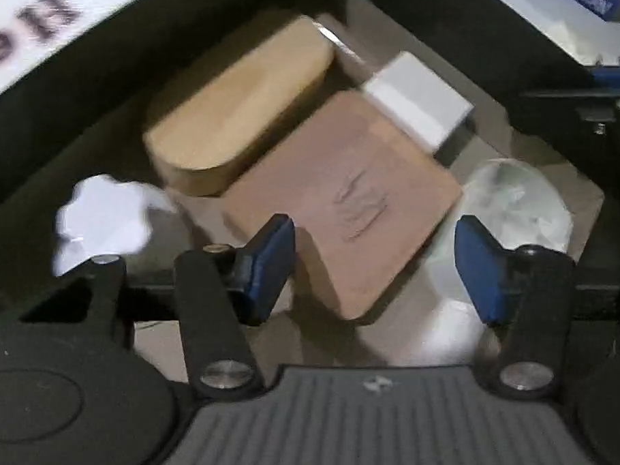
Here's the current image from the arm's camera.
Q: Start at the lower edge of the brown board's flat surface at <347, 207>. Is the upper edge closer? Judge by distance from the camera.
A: no
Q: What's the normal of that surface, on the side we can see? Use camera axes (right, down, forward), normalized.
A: [0.18, -0.29, -0.94]
